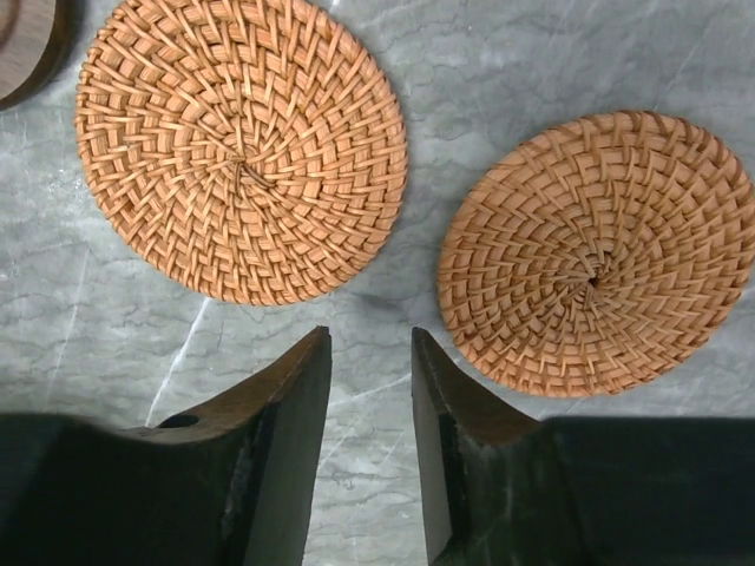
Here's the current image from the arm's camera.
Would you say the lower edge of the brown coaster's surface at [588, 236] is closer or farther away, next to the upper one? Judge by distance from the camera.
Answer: farther away
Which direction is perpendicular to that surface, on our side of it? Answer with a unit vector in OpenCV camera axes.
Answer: x=-0.01, y=0.46, z=-0.89
